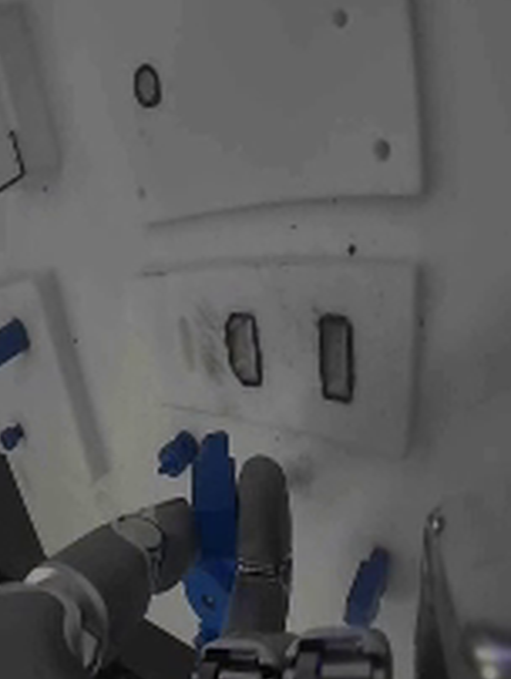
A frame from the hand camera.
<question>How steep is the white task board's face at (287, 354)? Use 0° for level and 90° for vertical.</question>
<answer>0°</answer>
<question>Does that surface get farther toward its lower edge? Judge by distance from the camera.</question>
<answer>yep</answer>
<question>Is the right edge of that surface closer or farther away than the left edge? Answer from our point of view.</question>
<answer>closer</answer>
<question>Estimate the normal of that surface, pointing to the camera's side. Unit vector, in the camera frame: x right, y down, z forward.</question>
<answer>(-0.52, 0.33, -0.79)</answer>
